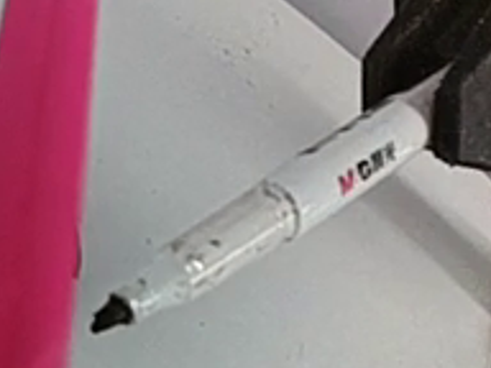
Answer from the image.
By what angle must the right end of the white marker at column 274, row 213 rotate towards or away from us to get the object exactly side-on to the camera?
turn it towards us by 39 degrees
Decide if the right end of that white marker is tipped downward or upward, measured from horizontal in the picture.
upward
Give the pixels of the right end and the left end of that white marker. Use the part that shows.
column 452, row 91 and column 94, row 332
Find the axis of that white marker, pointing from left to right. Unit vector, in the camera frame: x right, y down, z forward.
x=0.69, y=-0.43, z=0.59
